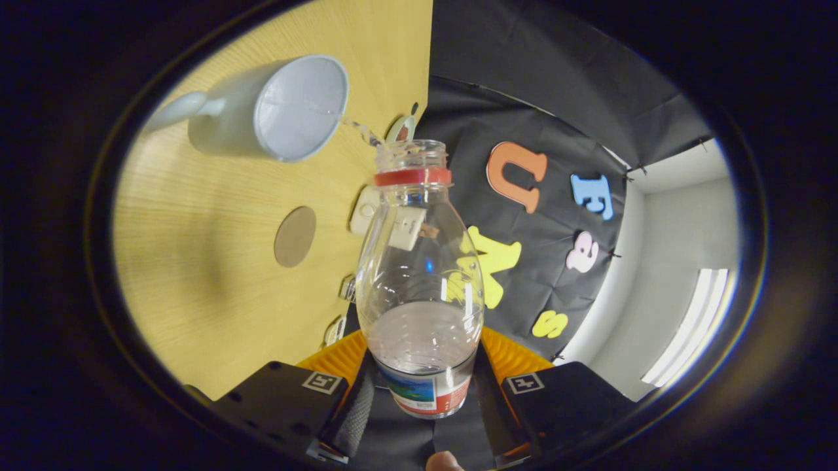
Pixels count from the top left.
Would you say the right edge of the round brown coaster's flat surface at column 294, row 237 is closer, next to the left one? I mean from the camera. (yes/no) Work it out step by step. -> Normal (right, down, forward): [0.94, 0.32, -0.07]
Result: No
